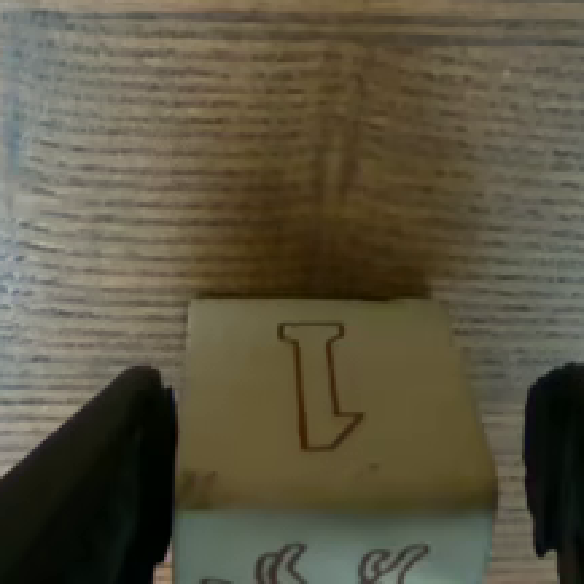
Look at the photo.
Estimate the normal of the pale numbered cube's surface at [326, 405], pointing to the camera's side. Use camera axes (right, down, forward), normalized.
(0.07, -0.75, -0.66)

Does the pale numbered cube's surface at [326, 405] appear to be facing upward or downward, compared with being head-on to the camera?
up

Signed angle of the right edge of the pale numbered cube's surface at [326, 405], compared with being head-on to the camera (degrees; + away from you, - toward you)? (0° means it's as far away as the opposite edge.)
7

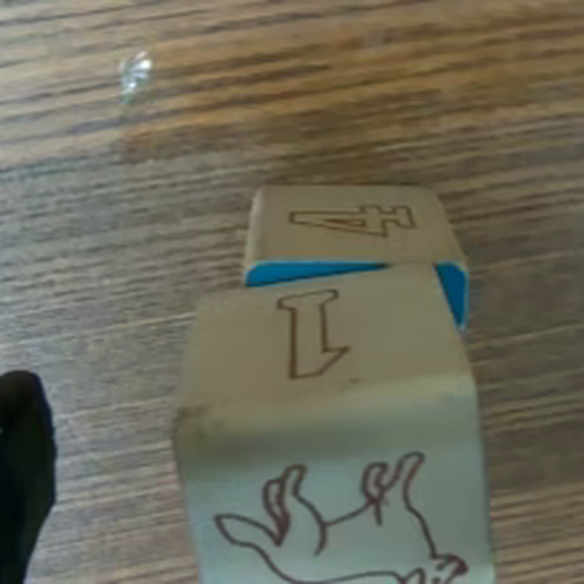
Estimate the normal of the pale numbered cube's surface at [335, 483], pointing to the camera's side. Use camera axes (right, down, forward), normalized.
(-0.03, 0.35, -0.93)

